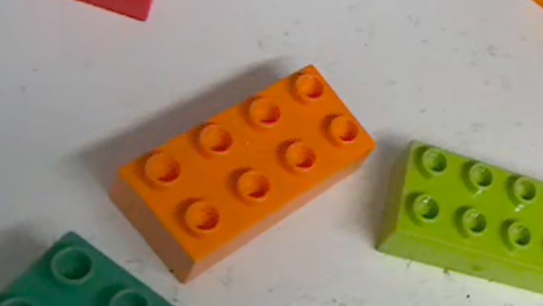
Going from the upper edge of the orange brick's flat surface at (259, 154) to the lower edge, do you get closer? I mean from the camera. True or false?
true
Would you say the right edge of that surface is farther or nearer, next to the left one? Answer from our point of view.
farther
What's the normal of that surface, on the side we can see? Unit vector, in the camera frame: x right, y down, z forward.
(0.22, -0.38, -0.90)
